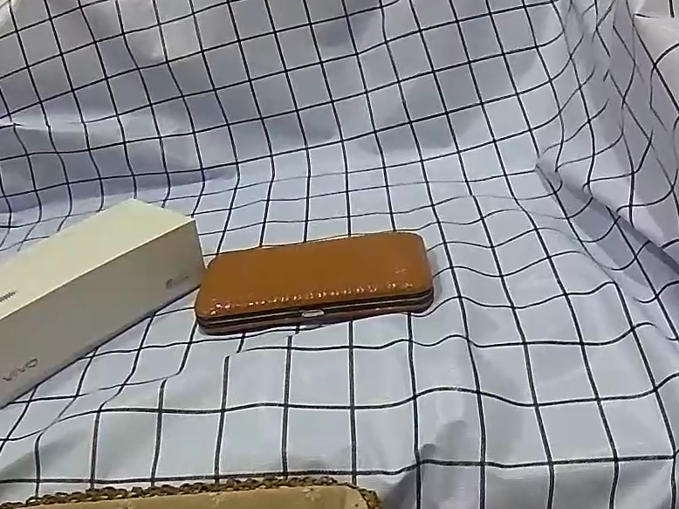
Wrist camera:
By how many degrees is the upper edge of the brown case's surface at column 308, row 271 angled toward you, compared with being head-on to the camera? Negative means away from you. -57
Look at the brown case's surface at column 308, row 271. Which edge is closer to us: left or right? right
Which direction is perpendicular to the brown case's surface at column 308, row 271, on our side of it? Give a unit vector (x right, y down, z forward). (-0.14, -0.84, -0.52)
